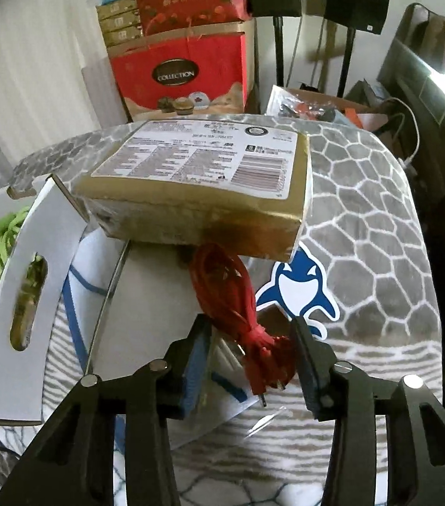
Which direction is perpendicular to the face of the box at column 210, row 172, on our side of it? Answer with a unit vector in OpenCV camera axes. [-0.07, -0.57, -0.82]
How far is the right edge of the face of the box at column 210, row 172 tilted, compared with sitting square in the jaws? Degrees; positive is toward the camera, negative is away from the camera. -1
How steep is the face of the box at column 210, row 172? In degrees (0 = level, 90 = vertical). 6°.
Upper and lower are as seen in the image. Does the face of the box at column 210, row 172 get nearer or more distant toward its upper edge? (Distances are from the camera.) More distant.
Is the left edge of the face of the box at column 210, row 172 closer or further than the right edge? Further.
